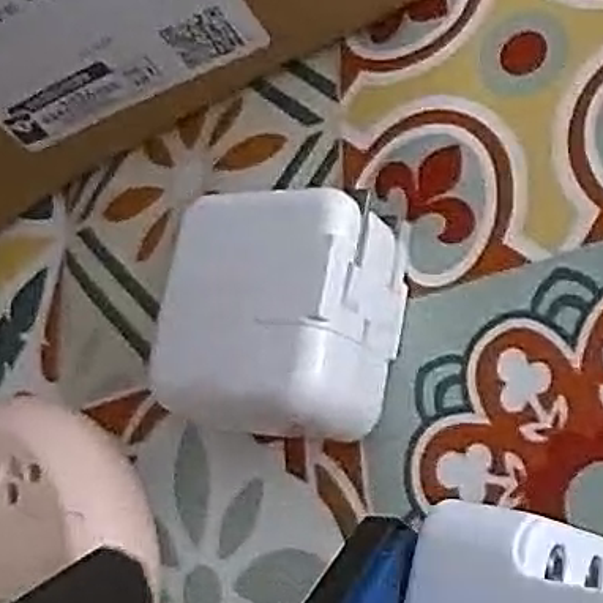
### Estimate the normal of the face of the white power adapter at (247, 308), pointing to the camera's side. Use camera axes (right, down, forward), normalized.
x=-0.54, y=-0.32, z=-0.78

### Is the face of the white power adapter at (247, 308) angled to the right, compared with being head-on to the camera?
No.

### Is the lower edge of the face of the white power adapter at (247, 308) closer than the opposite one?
Yes.

